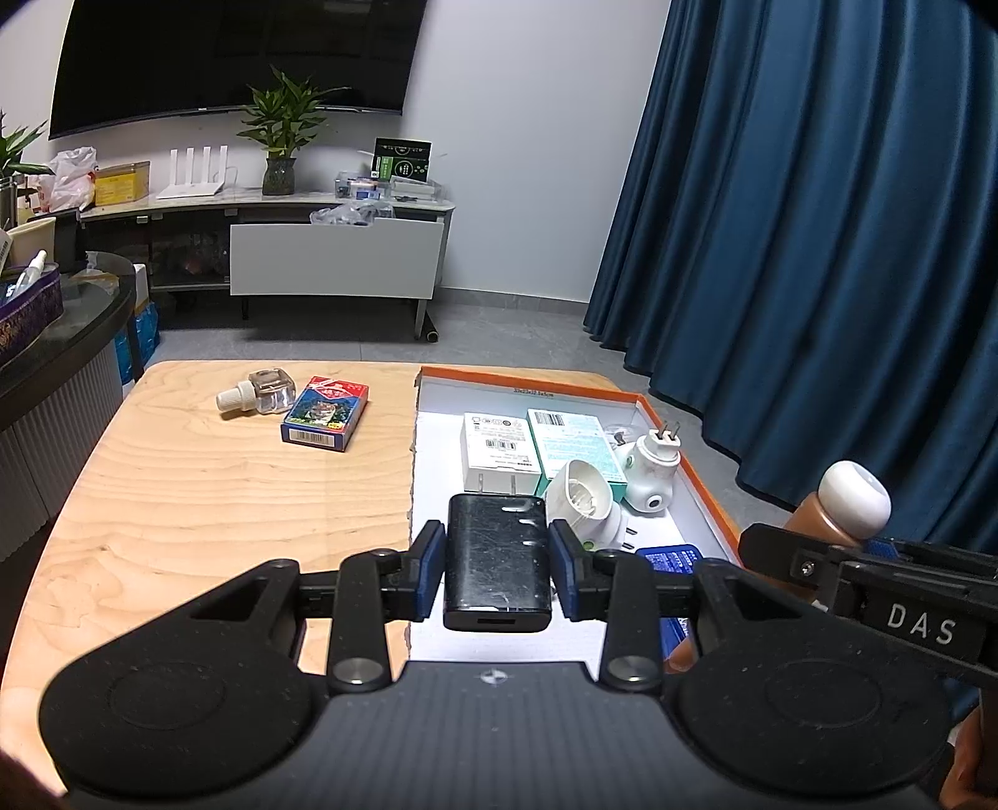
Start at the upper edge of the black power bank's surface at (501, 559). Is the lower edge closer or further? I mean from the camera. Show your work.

Normal (right, down, forward): x=0.04, y=-0.77, z=-0.64
Result: closer

